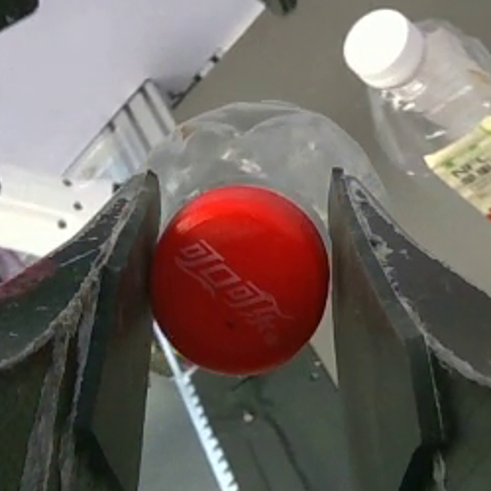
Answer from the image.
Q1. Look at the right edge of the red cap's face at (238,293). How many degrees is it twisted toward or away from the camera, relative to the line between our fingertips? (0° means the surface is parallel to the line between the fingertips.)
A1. toward by 3°

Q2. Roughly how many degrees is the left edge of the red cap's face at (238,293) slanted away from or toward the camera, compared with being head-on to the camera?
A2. away by 4°

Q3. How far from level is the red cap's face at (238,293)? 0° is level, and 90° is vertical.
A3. 49°

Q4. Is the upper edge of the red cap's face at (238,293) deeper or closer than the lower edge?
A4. closer

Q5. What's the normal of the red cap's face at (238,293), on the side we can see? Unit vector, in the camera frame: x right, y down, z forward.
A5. [-0.06, 0.23, -0.97]

